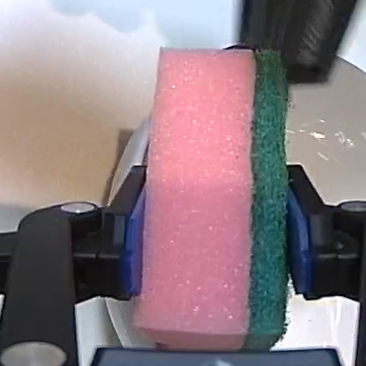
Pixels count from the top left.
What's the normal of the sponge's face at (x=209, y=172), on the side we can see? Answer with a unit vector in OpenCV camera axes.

x=-0.08, y=-0.35, z=-0.93

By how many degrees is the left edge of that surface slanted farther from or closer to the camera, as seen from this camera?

3° farther from the camera

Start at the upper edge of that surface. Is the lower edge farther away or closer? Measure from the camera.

closer

